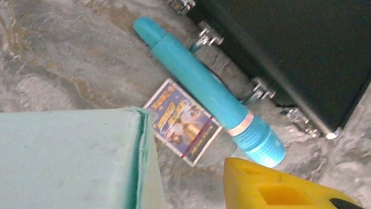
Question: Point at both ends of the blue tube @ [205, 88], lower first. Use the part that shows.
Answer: [279, 162] and [137, 19]

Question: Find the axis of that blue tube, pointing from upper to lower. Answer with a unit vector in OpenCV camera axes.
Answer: (0.70, 0.69, 0.16)

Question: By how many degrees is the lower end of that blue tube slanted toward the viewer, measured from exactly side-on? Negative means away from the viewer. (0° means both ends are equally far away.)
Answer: -11

